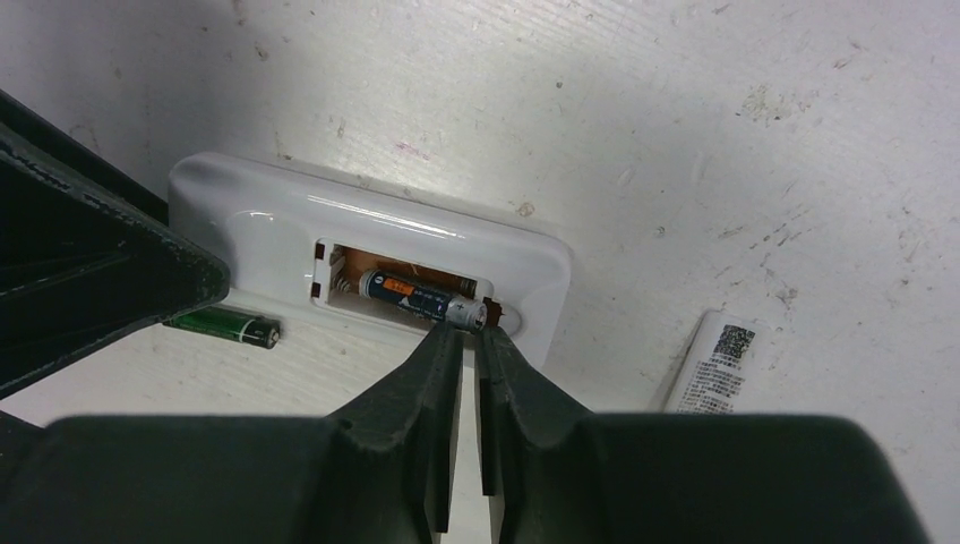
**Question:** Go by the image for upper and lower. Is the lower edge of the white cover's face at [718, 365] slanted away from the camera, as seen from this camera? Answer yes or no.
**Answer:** Yes

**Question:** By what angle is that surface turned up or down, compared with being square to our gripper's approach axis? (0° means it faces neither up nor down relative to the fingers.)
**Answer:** 36 deg up

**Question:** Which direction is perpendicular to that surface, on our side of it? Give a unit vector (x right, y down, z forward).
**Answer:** x=-0.16, y=0.25, z=-0.96

